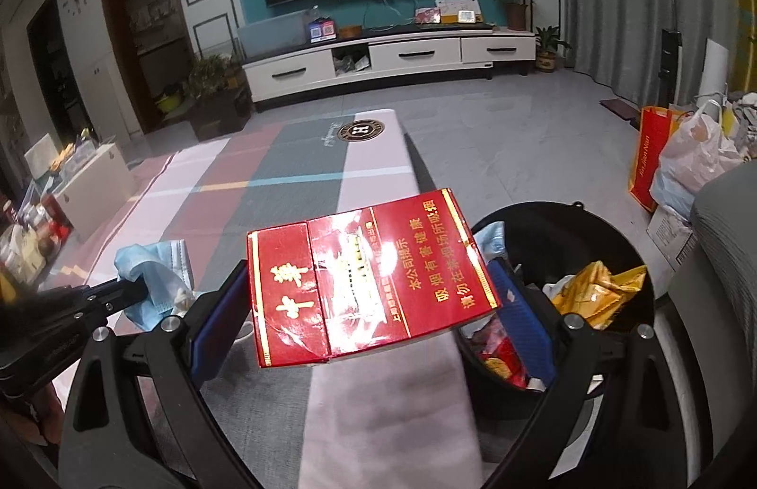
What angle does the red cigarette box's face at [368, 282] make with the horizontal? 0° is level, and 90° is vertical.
17 deg
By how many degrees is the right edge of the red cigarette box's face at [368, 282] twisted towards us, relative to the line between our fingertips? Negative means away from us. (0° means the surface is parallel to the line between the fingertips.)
1
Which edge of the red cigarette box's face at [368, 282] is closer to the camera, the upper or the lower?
Lower
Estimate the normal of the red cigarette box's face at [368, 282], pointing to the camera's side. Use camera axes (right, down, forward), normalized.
(-0.01, -0.43, -0.90)
